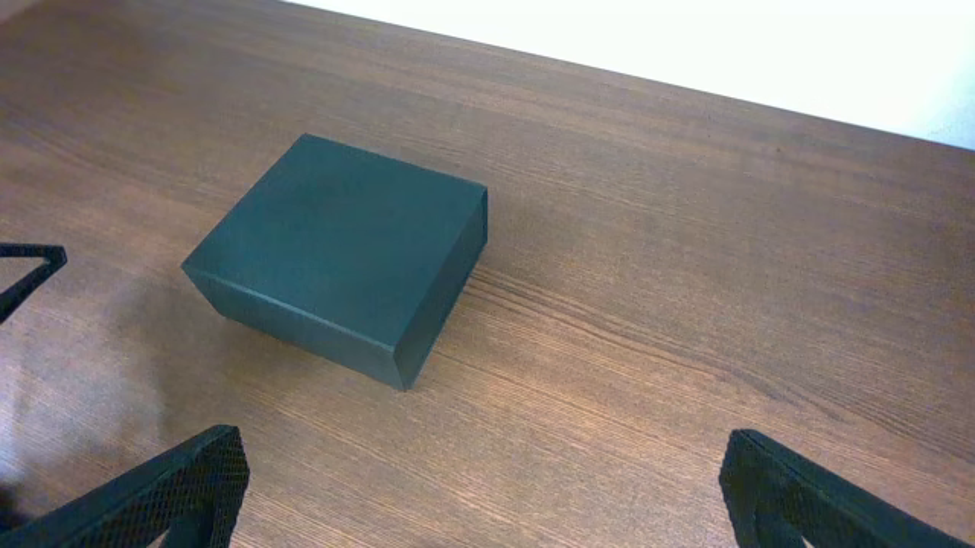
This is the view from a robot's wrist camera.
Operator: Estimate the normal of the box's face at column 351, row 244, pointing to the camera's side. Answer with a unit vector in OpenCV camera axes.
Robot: x=0.01, y=-0.56, z=-0.83
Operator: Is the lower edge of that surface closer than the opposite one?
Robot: Yes
